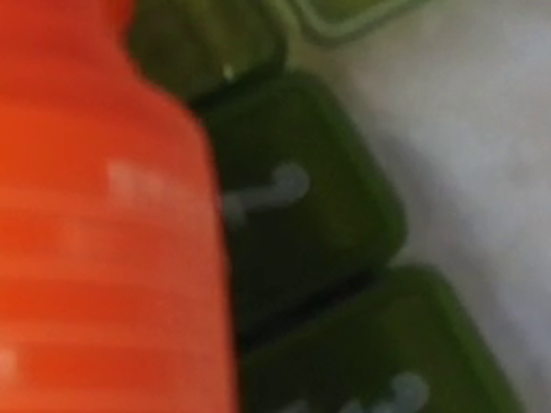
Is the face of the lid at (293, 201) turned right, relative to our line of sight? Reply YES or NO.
YES

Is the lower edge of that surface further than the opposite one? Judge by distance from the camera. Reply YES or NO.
NO

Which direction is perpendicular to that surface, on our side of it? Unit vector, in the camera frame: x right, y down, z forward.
x=0.14, y=-0.26, z=-0.96

